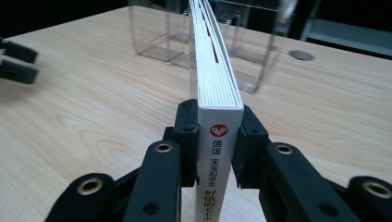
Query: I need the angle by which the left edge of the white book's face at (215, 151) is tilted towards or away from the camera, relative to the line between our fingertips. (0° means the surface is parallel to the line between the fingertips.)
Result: 2° towards.
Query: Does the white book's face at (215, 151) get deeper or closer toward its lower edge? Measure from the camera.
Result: Deeper.
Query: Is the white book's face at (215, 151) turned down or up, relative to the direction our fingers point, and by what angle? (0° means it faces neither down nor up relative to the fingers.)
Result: 13° down.
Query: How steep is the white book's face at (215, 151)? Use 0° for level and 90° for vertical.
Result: 81°.
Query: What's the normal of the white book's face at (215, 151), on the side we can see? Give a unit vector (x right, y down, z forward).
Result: [0.05, 0.52, -0.85]
